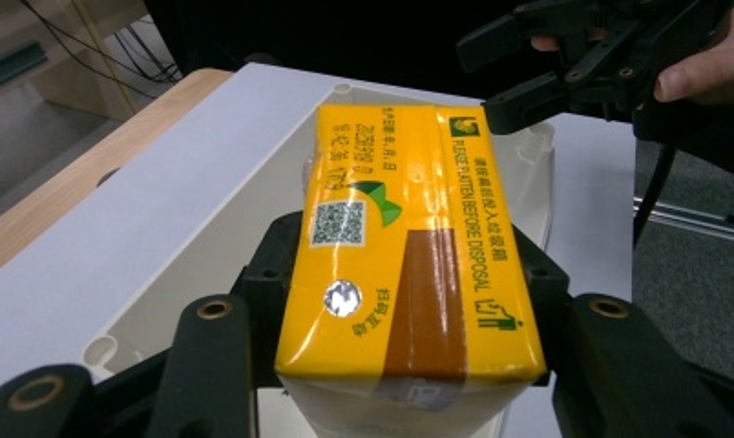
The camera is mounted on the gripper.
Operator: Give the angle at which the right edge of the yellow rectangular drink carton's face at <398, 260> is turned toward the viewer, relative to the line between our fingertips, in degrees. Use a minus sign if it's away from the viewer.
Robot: 2
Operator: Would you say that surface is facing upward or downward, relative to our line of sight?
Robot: Up.
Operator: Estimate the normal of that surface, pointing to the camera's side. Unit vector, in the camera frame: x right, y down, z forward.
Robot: (0.01, -0.56, -0.83)
